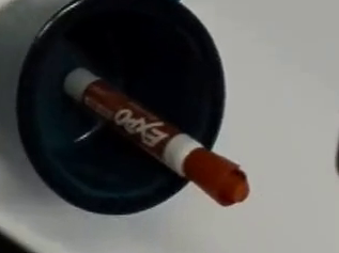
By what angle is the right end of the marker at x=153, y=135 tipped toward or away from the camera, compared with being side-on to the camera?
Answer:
Toward the camera by 40°
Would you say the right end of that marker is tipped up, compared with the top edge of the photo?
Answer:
No
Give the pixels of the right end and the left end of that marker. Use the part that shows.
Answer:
x=246, y=198 and x=66, y=76
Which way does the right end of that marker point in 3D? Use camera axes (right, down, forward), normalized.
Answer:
[0.65, 0.43, -0.63]
